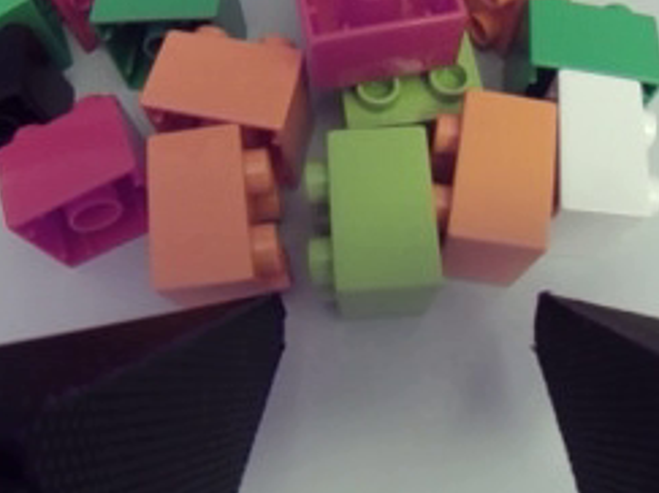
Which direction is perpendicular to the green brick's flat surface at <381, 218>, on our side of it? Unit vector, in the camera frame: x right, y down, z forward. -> x=-0.11, y=-0.26, z=-0.96
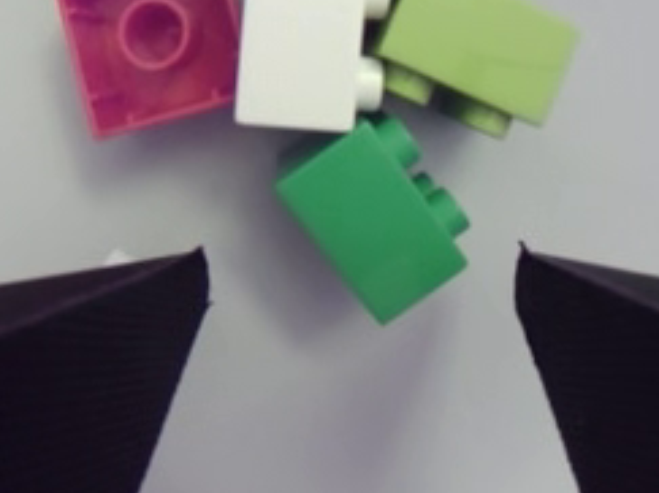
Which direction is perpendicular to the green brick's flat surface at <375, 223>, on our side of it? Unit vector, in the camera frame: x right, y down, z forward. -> x=0.06, y=0.31, z=-0.95
